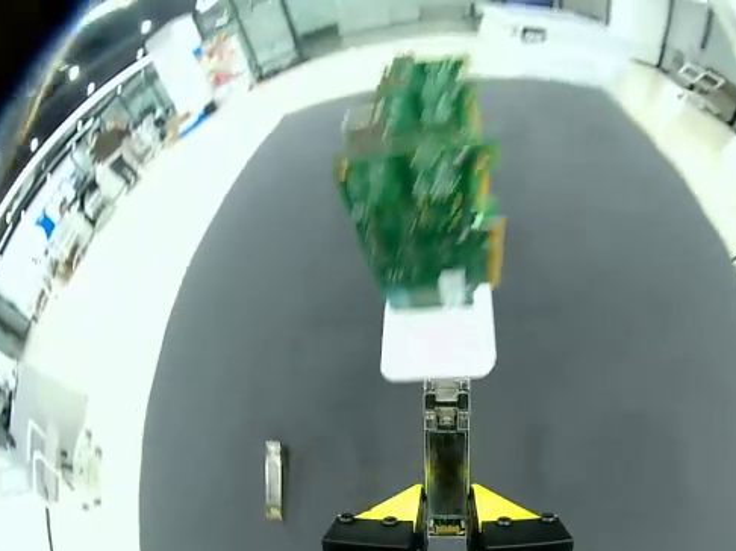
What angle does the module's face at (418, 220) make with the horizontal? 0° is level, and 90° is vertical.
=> 88 degrees.
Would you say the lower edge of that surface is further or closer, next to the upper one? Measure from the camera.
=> Further.
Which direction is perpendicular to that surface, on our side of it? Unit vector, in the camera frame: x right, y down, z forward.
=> (-0.08, 0.77, -0.63)
